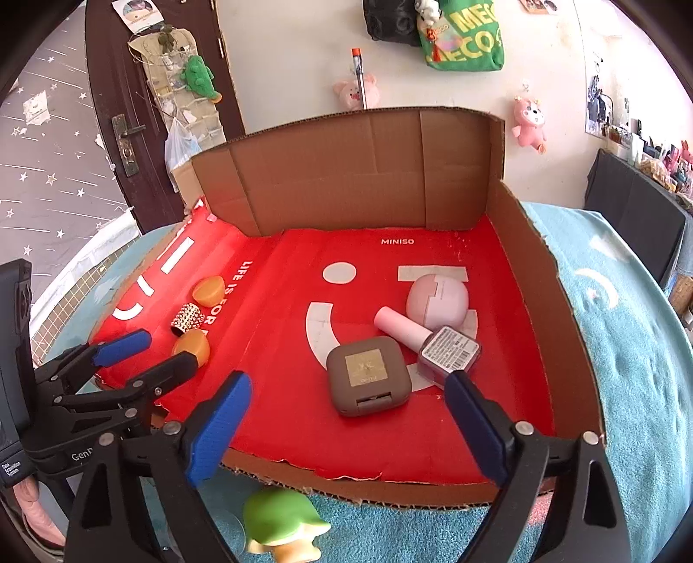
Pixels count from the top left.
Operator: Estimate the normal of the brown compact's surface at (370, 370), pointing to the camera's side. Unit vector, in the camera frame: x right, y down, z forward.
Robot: (-0.16, -0.74, -0.66)
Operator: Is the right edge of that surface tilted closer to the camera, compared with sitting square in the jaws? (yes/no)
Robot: Yes.
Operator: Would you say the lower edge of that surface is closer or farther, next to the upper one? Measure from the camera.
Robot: Closer.
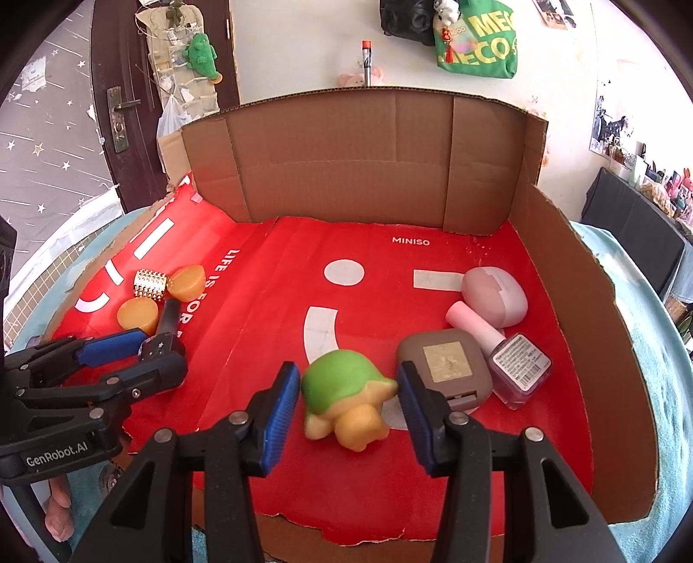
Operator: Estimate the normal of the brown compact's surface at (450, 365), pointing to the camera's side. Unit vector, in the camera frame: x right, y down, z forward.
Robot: (-0.04, -0.75, -0.66)
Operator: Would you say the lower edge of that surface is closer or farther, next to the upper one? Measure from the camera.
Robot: Closer.
